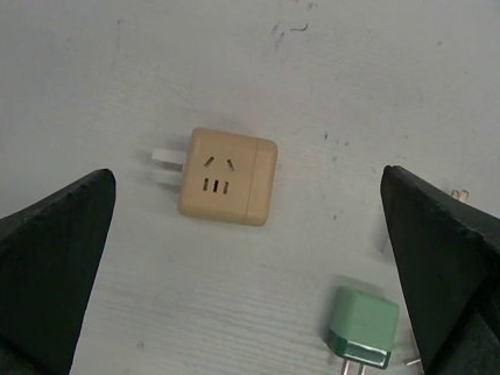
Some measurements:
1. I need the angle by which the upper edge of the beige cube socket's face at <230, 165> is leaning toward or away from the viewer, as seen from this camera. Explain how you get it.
Normal (right, down, forward): x=0.14, y=-0.01, z=-0.99
Result: Away from the viewer by 3 degrees.
